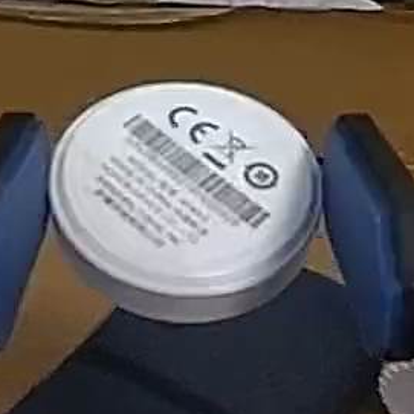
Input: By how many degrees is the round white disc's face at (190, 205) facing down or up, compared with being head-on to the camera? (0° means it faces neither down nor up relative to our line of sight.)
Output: 32 degrees up
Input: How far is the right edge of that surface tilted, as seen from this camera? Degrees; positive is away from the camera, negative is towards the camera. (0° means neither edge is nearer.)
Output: 3
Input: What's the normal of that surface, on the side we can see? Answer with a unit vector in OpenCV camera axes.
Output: x=0.05, y=-0.52, z=-0.85
